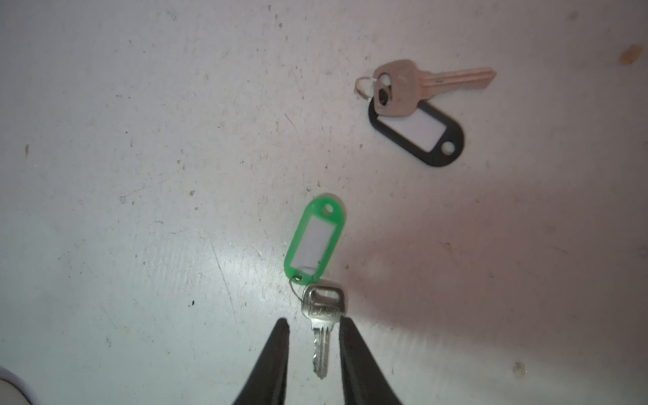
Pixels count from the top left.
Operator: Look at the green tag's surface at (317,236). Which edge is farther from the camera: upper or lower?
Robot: the lower edge
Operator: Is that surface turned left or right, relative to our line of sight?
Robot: left
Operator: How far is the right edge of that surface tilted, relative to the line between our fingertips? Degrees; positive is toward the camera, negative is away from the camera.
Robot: 12
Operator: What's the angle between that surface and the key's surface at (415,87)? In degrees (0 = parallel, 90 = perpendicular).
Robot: 8 degrees
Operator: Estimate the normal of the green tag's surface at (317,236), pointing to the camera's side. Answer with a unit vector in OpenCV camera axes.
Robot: (-0.13, 0.07, -0.99)
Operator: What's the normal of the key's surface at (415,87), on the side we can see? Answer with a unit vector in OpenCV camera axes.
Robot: (-0.09, -0.07, -0.99)
